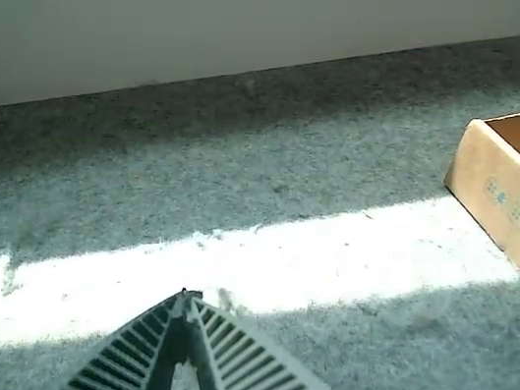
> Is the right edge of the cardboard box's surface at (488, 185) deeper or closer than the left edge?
Closer
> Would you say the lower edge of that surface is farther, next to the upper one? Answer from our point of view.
Yes
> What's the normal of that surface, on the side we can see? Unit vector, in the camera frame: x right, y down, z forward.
[-0.96, 0.17, -0.21]
